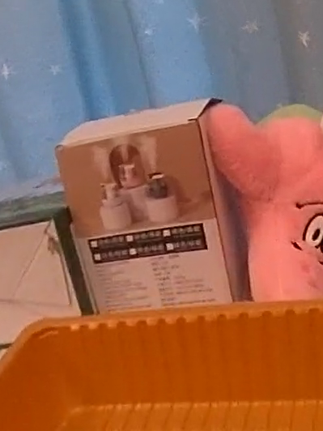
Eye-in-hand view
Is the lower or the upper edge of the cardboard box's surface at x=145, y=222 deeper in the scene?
The lower edge
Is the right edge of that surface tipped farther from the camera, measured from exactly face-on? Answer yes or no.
No
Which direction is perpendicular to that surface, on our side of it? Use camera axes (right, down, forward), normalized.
[-0.25, 0.30, -0.92]
